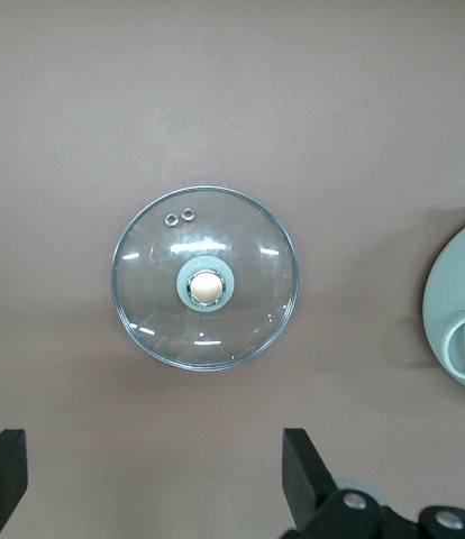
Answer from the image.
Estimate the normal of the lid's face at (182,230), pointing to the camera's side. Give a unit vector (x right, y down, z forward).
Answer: [0.11, 0.13, -0.98]
